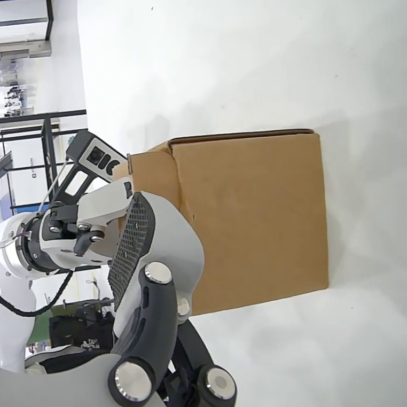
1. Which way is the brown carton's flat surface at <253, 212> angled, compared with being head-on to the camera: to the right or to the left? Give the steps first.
Normal (right, down, forward): [0.41, 0.04, -0.91]
Result: Right
